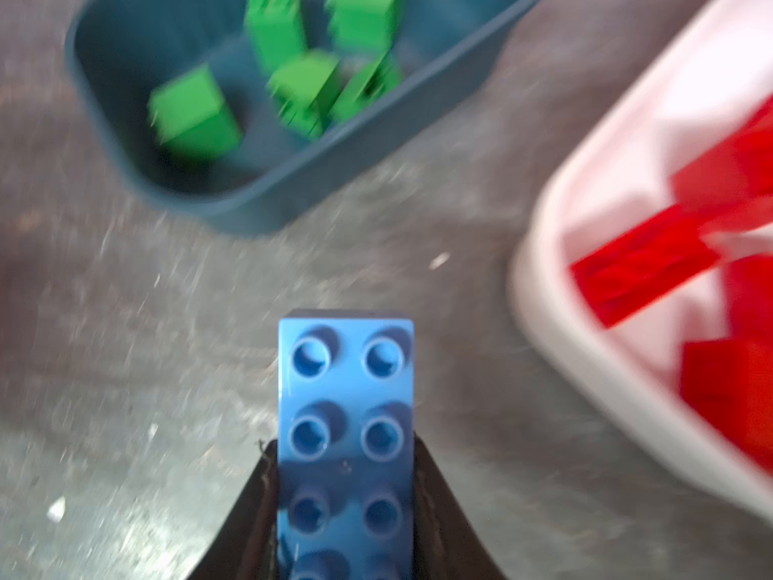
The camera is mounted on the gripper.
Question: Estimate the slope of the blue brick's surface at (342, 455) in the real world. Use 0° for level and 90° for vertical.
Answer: 13°.

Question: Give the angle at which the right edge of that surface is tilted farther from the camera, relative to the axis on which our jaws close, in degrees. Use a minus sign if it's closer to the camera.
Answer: 0

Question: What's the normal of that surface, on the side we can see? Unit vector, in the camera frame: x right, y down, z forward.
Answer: x=0.15, y=-0.03, z=-0.99

